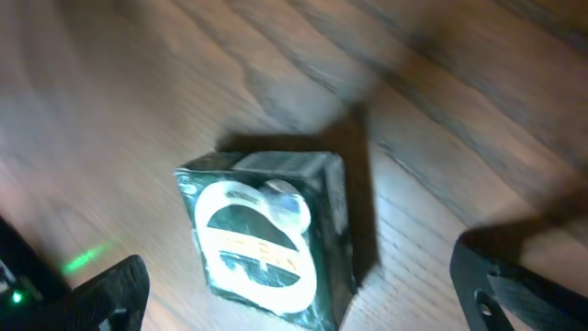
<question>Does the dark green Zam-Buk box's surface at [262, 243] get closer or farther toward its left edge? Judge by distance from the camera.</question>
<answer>farther</answer>
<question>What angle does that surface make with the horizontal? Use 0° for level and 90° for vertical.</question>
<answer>3 degrees</answer>
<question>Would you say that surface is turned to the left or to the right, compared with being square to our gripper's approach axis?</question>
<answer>left</answer>
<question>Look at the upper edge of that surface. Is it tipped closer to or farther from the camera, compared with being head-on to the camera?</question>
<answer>closer</answer>
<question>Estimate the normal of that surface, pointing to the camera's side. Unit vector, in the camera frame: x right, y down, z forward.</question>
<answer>(-0.48, 0.34, -0.81)</answer>
